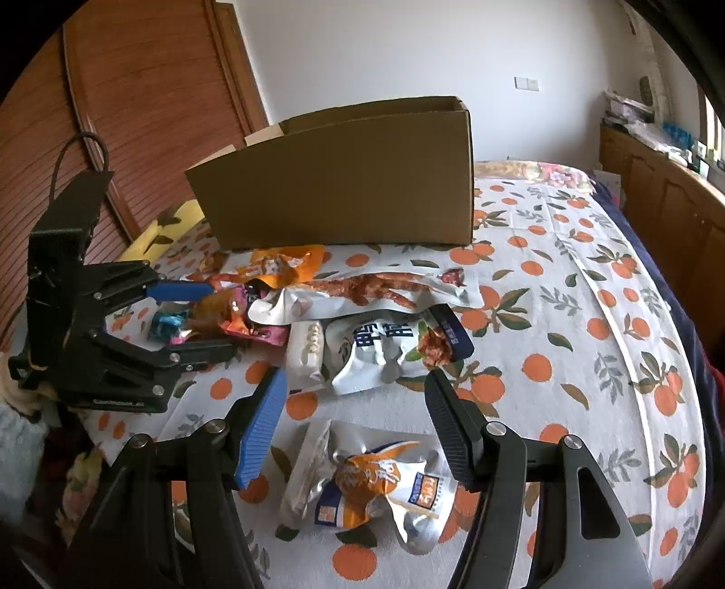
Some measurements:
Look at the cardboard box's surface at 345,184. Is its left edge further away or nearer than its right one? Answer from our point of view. further away
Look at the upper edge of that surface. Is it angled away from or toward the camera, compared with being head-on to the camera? toward the camera
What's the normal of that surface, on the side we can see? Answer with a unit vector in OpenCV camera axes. (-0.25, 0.71, -0.66)
